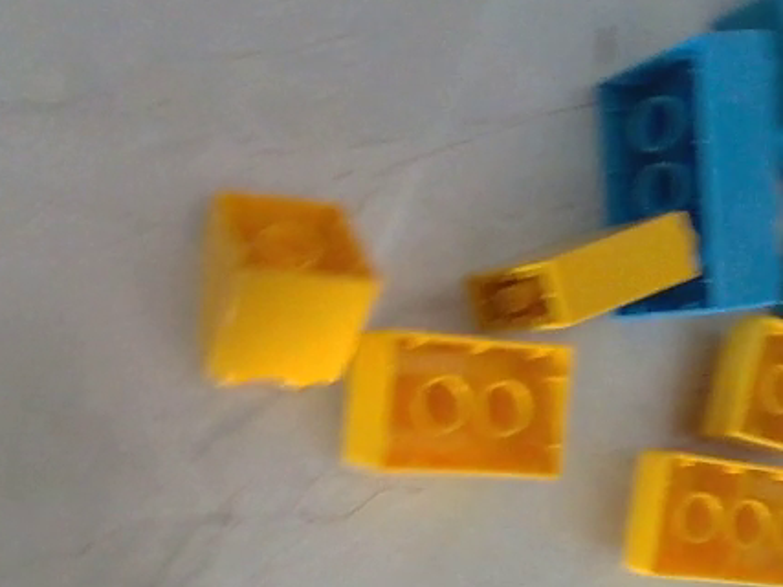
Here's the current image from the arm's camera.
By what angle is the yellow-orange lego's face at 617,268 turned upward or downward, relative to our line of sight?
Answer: 7 degrees up
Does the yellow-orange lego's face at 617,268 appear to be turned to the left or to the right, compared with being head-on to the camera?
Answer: right
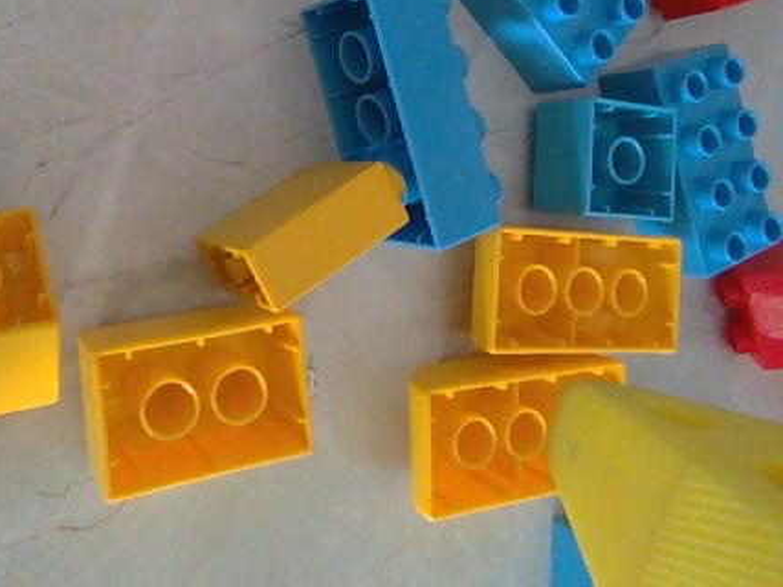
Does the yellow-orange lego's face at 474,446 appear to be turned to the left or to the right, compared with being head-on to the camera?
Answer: right
